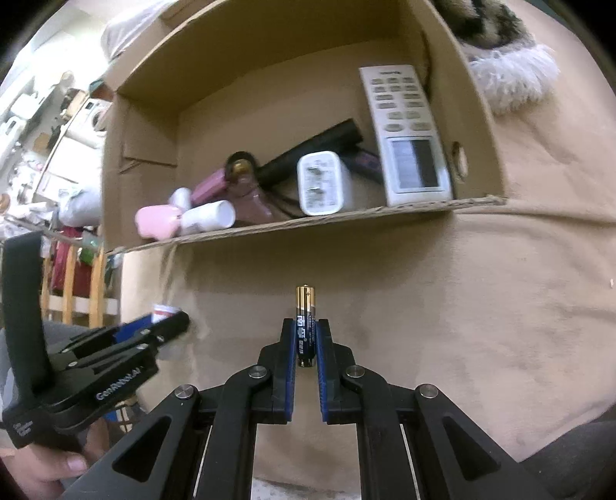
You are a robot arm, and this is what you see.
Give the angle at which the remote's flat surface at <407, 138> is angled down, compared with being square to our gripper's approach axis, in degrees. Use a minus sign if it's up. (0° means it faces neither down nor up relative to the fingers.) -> -10
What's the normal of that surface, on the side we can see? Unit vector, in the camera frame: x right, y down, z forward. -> x=-0.30, y=0.01, z=-0.95
